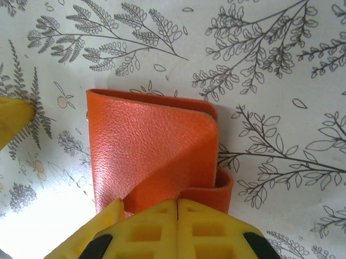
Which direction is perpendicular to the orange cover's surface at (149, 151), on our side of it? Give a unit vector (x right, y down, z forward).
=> (-0.44, 0.31, -0.84)
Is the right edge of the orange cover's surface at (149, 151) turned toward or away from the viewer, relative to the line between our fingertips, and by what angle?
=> Toward by 26 degrees.
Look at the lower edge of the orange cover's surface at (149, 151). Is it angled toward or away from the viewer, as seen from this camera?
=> Away.
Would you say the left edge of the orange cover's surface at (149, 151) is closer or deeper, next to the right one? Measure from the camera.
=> Deeper.
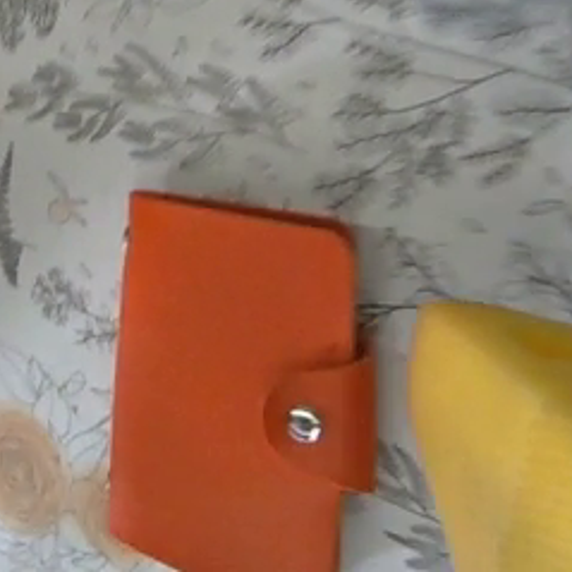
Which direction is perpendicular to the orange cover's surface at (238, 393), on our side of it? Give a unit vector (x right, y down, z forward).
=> (-0.40, 0.13, -0.91)
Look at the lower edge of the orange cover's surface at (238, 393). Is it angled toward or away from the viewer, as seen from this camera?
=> Away.
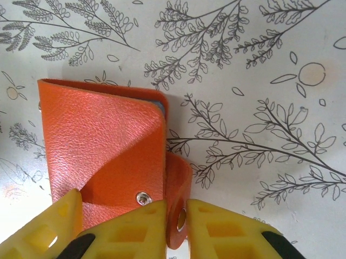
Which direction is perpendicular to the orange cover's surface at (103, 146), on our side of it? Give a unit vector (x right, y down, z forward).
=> (-0.33, 0.29, -0.90)
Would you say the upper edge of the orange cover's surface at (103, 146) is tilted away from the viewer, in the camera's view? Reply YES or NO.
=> NO
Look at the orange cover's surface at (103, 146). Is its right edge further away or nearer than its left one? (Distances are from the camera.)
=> Nearer.
